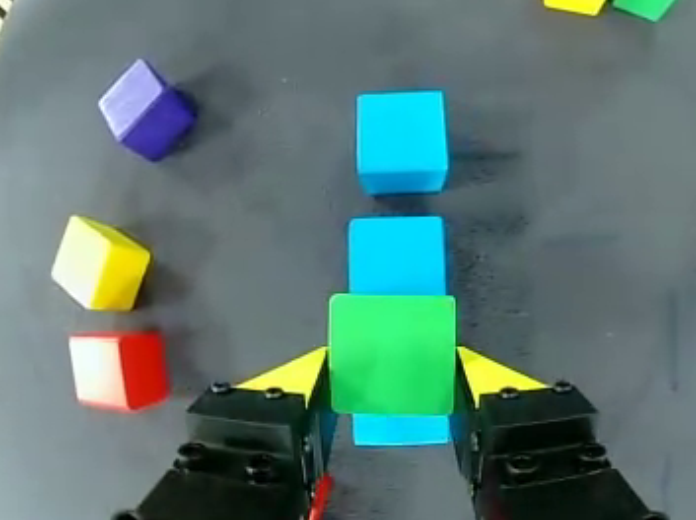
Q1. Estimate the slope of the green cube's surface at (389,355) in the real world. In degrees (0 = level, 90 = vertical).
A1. 5°

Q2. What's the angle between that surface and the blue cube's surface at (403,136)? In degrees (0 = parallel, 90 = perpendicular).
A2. 5°

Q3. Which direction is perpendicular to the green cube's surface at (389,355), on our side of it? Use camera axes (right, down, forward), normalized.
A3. x=-0.14, y=-0.18, z=-0.97

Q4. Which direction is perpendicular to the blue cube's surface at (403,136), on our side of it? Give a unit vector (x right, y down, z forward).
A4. x=-0.15, y=-0.10, z=-0.98

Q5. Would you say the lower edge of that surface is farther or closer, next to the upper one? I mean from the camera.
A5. Closer

